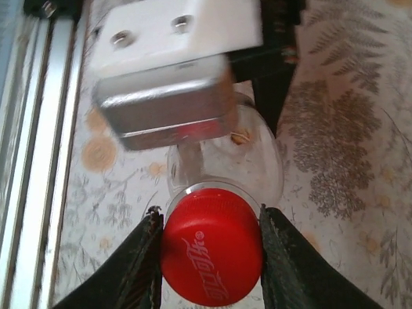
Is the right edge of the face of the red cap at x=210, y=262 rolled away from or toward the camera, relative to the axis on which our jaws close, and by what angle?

4 deg toward.

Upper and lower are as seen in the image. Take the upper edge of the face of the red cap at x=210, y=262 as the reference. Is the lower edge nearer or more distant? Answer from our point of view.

More distant.

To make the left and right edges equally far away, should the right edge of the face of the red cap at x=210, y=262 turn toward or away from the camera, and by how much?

Turn it 5 deg away from the camera.

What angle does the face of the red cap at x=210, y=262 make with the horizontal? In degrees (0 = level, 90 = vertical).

27 deg.

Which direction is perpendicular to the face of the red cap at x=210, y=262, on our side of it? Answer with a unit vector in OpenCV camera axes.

[-0.08, 0.34, -0.94]

